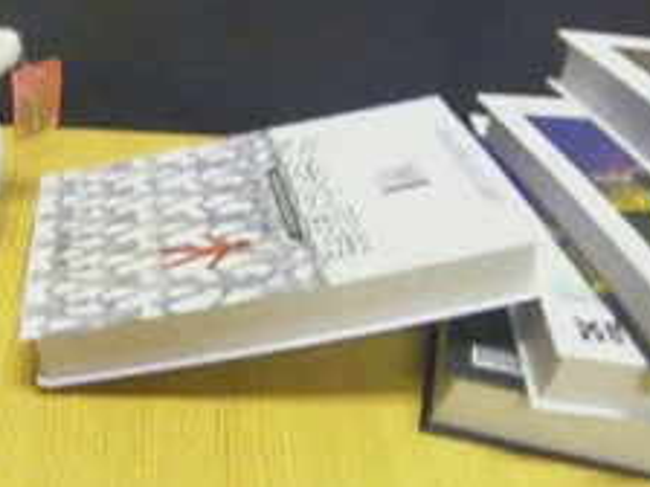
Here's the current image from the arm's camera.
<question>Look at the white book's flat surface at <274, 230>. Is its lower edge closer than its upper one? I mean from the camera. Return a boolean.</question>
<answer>true</answer>
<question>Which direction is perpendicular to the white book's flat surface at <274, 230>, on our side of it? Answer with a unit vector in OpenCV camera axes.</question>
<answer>[-0.12, -0.81, -0.57]</answer>
